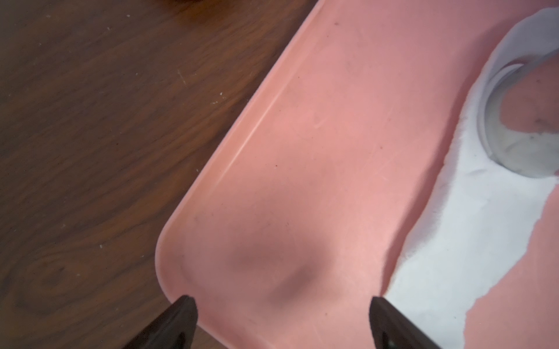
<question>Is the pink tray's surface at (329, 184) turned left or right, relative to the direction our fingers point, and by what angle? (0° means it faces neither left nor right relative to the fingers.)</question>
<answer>Right by 1 degree</answer>
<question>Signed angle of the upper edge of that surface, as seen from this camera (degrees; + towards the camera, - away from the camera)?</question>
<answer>3</answer>
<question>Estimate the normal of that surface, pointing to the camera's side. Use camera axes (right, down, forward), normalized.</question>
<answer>[0.01, 0.01, -1.00]</answer>
